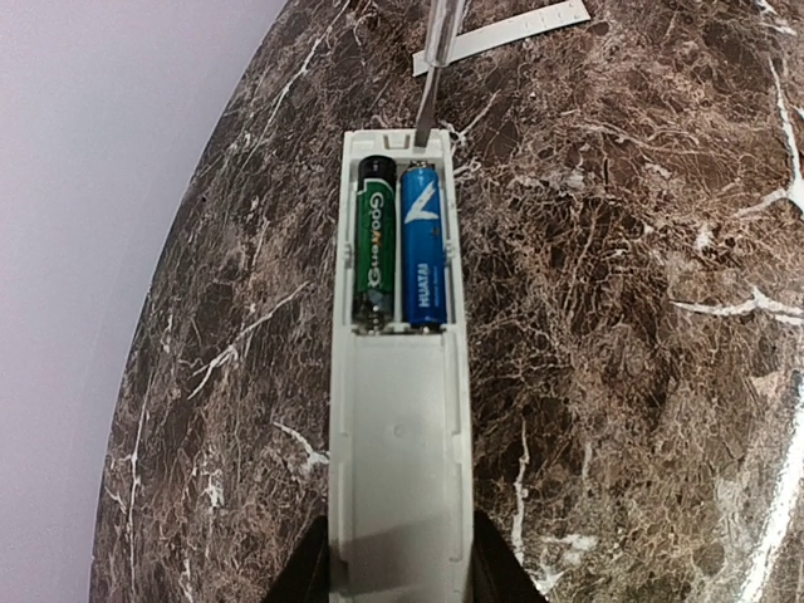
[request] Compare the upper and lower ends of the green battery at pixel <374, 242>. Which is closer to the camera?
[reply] the lower end
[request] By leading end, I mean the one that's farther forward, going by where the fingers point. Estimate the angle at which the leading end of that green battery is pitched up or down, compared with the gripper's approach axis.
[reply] 45 degrees up
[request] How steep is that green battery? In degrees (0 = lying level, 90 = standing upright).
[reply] 2 degrees
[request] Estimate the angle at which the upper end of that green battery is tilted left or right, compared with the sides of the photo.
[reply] 1 degree right
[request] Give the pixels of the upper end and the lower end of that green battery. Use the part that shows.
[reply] <376, 156> and <373, 328>
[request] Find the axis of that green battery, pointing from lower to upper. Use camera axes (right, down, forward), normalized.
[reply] (-0.01, -0.93, 0.36)
